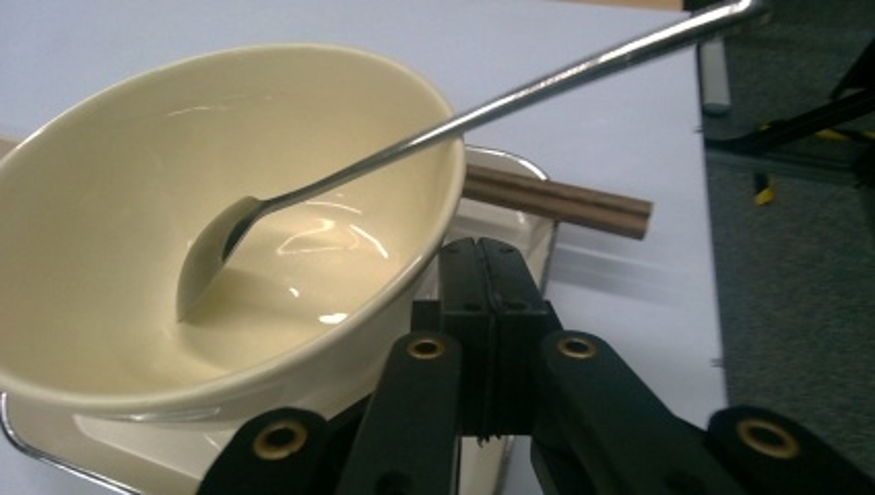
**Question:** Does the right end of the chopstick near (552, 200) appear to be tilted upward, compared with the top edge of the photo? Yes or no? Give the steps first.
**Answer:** Ends: right (647, 221); left (464, 180)
Result: No.

